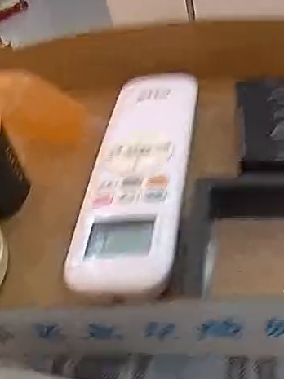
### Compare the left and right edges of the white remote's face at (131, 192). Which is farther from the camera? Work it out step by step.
Normal (right, down, forward): [-0.19, -0.73, -0.65]
Result: The left edge

